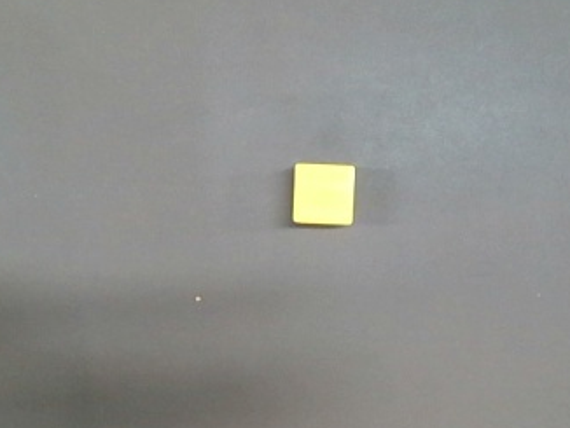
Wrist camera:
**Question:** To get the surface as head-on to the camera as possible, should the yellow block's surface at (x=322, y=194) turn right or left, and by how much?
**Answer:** Turn it right by 3 degrees

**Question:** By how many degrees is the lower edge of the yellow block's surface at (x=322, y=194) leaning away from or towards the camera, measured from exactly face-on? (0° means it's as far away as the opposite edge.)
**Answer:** 0 degrees

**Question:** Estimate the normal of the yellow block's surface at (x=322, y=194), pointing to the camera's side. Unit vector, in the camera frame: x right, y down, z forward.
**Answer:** x=-0.11, y=0.03, z=-0.99

